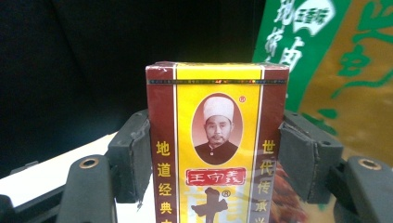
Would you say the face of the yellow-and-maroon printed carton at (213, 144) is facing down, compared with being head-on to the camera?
yes

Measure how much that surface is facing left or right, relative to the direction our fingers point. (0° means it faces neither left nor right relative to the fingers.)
right by 1 deg

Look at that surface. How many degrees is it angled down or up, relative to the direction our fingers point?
up by 2 deg

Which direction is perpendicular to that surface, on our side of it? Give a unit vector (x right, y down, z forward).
(0.02, 0.25, -0.97)

